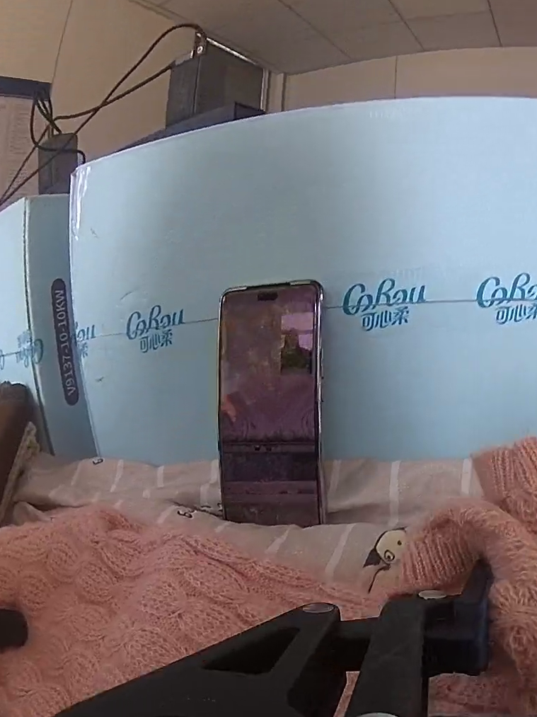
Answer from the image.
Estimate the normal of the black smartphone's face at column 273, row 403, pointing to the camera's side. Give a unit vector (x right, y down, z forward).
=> [-0.43, -0.10, -0.90]
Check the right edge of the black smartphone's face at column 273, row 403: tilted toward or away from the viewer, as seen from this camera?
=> Toward the viewer.
